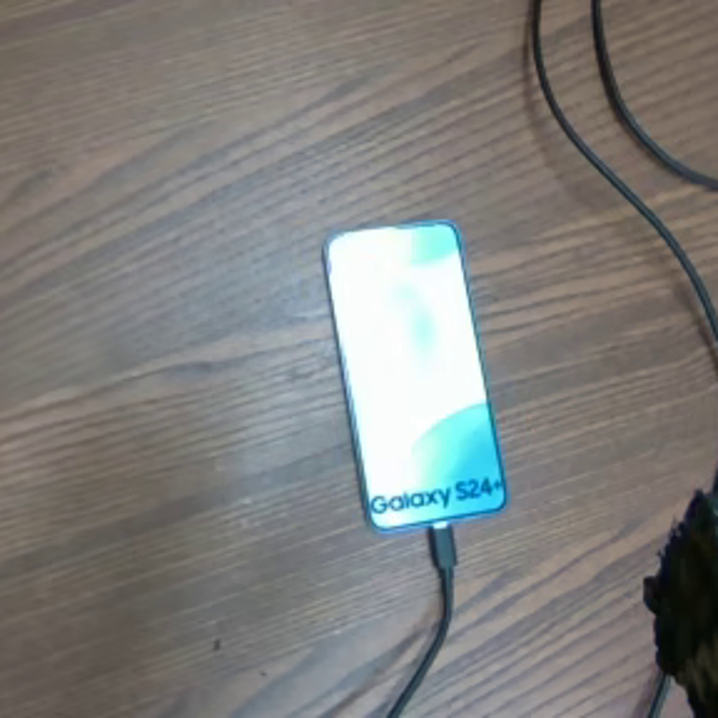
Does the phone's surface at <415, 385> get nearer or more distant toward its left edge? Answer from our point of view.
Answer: Nearer.
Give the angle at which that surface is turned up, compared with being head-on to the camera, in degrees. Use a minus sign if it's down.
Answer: 3
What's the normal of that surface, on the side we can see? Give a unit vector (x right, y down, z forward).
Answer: x=0.14, y=-0.08, z=-0.99
